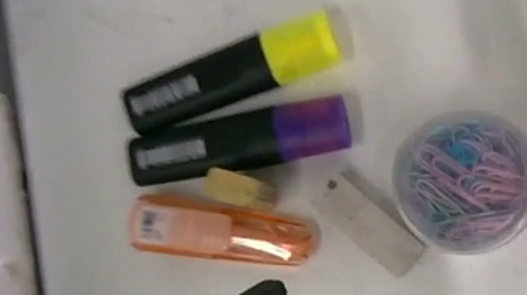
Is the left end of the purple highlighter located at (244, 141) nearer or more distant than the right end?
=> more distant
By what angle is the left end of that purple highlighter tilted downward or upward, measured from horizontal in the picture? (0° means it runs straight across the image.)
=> downward by 11°
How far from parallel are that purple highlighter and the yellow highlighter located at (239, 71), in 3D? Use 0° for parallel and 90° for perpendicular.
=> 10°
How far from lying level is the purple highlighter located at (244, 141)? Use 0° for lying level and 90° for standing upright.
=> 2°
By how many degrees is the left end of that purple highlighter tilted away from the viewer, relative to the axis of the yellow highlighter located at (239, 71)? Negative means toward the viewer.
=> 3
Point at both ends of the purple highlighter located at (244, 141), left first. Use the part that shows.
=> (127, 163) and (350, 121)
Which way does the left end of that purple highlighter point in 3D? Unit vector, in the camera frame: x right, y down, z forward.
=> (-0.93, 0.19, 0.30)
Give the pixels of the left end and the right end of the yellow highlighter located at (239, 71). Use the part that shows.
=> (126, 115) and (346, 30)
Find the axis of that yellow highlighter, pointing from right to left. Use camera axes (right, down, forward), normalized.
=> (-0.89, 0.36, 0.26)
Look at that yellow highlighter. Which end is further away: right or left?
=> the left end
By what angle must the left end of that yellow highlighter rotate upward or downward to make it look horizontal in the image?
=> turn it upward by 21°
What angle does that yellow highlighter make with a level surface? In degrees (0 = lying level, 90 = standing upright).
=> 2°
